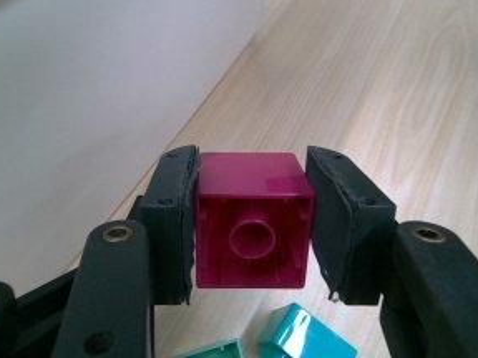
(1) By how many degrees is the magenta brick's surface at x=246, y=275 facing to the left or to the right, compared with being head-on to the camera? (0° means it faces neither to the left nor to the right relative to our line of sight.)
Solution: 6° to the right
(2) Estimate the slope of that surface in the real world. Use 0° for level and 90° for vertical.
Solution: 40°
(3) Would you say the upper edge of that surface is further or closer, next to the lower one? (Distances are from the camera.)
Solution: closer
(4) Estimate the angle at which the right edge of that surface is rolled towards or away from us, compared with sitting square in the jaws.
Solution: 2° away from us
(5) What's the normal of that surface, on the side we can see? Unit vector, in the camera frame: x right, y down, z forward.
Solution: [0.08, 0.25, -0.97]
